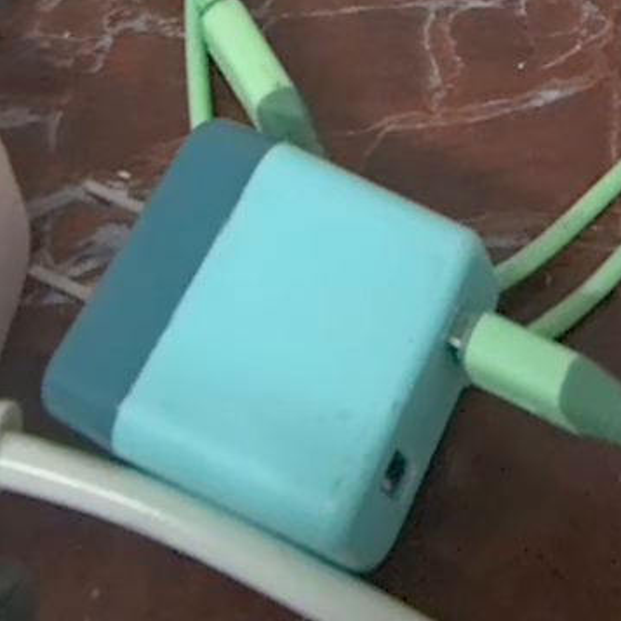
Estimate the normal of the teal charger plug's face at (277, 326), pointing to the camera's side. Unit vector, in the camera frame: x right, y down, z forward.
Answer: (-0.24, -0.28, -0.93)
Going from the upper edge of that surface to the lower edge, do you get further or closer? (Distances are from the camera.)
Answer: closer
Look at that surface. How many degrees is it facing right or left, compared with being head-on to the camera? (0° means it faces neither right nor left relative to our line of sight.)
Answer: left by 16 degrees
